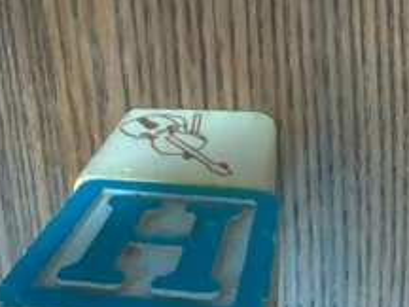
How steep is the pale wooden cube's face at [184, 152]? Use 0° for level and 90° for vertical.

89 degrees

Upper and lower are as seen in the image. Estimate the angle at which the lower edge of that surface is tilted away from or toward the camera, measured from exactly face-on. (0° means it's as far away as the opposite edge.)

65 degrees toward

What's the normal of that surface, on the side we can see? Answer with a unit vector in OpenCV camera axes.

(-0.01, -0.90, -0.43)

